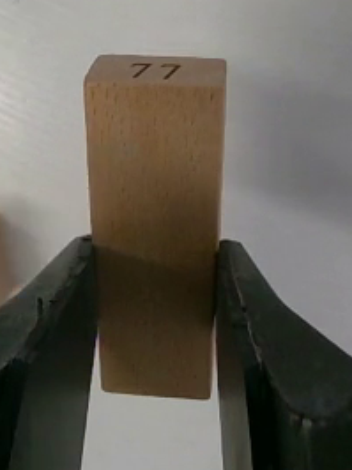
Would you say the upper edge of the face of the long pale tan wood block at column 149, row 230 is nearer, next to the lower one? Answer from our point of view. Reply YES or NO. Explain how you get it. Normal (right, down, forward): x=-0.03, y=0.54, z=-0.84
Result: YES
